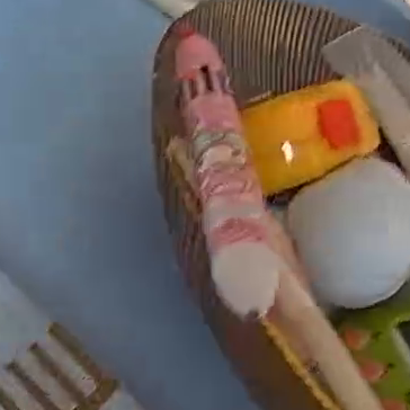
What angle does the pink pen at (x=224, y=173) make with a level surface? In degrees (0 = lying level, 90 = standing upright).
4°
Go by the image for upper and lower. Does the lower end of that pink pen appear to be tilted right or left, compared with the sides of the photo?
right
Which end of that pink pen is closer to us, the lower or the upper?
lower
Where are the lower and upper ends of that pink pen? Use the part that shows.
(x=248, y=318) and (x=190, y=31)
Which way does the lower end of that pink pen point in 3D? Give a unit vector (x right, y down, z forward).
x=0.11, y=0.76, z=-0.64
